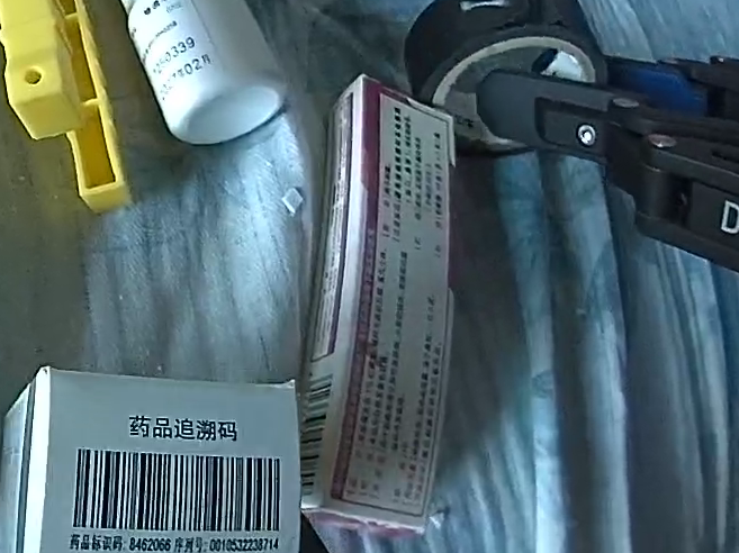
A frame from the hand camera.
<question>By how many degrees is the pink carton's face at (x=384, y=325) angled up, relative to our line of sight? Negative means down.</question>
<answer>17</answer>
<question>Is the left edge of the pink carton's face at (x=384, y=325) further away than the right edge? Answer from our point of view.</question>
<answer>no</answer>
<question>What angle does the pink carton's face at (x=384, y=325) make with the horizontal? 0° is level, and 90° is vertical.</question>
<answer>1°</answer>
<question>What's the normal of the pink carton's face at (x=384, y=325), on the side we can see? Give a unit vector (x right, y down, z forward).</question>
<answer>(0.54, -0.30, -0.79)</answer>
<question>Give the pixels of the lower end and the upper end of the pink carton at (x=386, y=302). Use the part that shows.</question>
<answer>(x=358, y=525) and (x=387, y=76)</answer>
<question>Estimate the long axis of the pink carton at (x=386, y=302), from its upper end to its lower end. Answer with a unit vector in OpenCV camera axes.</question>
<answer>(-0.06, 0.92, -0.39)</answer>
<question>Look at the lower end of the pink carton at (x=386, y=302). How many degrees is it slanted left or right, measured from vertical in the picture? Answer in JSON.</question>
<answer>{"direction": "left", "degrees": 4}</answer>
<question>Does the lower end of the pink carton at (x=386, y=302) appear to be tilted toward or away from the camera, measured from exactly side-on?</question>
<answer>toward</answer>
